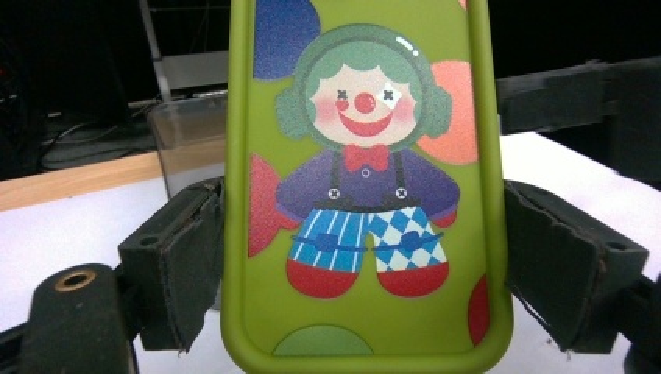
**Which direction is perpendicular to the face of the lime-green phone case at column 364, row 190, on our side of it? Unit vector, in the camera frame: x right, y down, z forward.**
x=0.03, y=-0.14, z=-0.99

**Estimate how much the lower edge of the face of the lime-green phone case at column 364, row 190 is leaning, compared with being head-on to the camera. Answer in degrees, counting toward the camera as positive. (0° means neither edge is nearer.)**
7

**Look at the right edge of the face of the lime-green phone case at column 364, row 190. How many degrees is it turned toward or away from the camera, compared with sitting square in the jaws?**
2° away from the camera

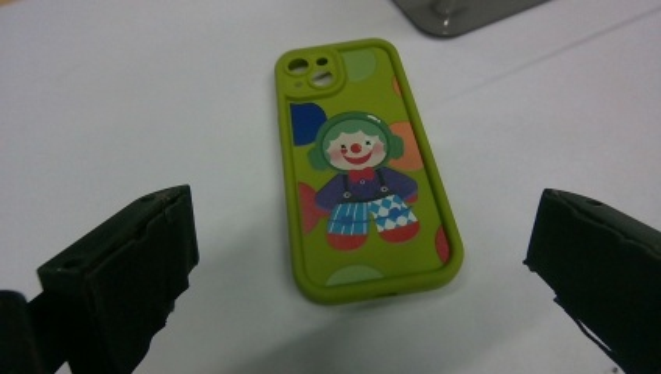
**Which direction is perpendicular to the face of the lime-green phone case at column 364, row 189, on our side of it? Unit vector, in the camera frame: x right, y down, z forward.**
x=-0.07, y=-0.44, z=-0.89

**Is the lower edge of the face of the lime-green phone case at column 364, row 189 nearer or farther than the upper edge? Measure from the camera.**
Nearer

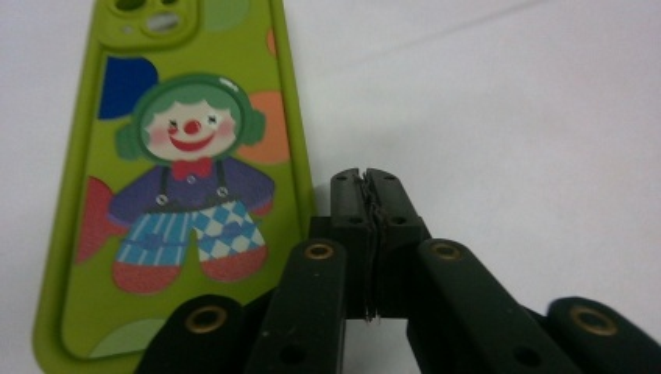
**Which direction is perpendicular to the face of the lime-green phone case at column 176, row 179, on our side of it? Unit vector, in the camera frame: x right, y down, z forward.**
x=0.05, y=-0.42, z=-0.91

